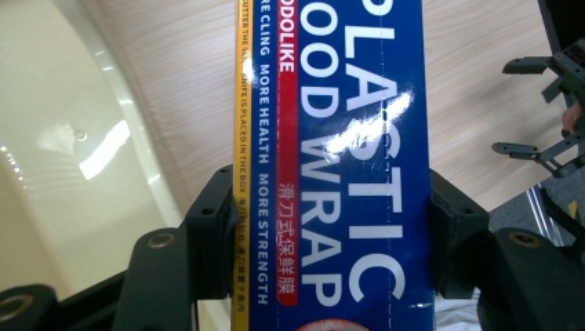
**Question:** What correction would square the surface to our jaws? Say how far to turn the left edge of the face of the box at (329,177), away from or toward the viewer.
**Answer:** Turn it 2° away from the viewer.

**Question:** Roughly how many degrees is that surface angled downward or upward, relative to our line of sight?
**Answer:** 5° upward.

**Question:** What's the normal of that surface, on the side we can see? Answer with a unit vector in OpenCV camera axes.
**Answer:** (0.04, -0.12, -0.99)

